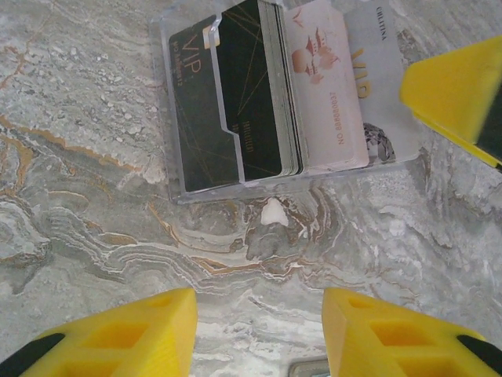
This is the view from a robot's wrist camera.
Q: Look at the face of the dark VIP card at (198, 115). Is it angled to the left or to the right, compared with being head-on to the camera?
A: To the left
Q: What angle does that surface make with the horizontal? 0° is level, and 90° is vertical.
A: 68°
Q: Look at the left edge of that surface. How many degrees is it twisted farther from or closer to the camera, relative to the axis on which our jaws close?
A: Farther from the camera by 34°
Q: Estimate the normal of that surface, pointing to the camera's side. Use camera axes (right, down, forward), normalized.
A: x=-0.58, y=0.00, z=-0.81
